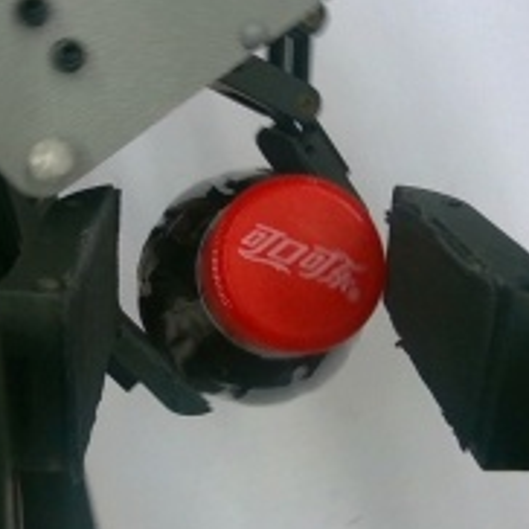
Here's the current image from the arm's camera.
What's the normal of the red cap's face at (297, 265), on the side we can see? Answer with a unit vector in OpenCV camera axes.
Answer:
(0.14, -0.01, -0.99)
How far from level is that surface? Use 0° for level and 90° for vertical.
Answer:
5°
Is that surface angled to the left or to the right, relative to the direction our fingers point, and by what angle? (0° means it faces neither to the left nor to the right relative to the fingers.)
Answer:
right by 2°
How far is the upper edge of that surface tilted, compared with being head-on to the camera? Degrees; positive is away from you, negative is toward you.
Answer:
1
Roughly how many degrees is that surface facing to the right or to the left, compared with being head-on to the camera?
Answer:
right by 11°
